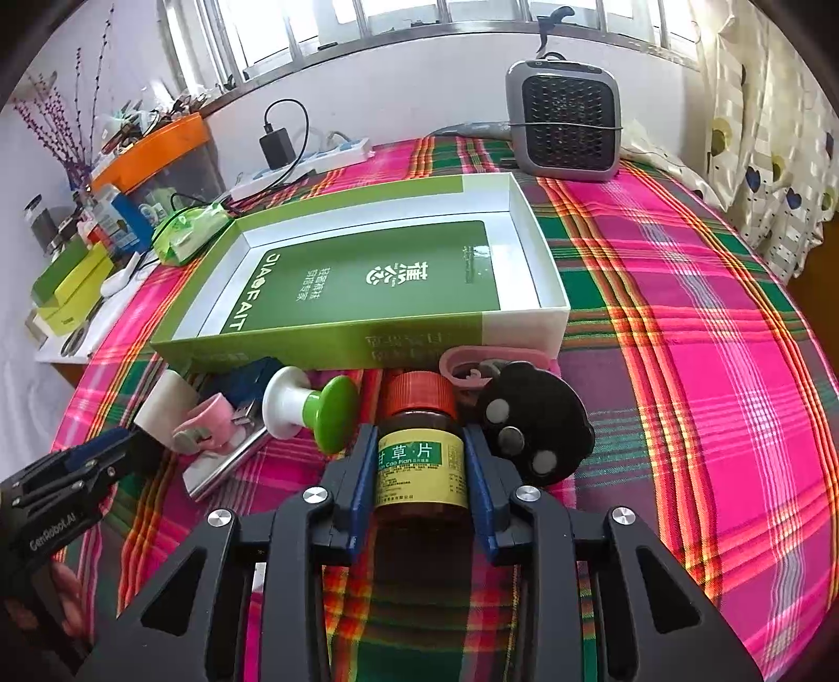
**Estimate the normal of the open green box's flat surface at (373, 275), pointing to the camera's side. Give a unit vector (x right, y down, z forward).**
x=-0.14, y=-0.62, z=-0.77

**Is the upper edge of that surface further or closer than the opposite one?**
Further.

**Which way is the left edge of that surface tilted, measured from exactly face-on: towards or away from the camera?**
Away from the camera.

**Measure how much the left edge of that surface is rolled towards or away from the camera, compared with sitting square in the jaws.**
Away from the camera by 9°.

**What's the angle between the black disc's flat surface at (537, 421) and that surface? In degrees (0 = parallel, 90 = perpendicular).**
39°.

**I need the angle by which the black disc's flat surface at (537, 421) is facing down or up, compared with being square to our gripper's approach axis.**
Up by 15°.

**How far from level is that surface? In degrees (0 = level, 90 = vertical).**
41°.

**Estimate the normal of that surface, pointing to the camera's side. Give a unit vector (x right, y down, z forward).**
x=-0.44, y=-0.04, z=-0.90

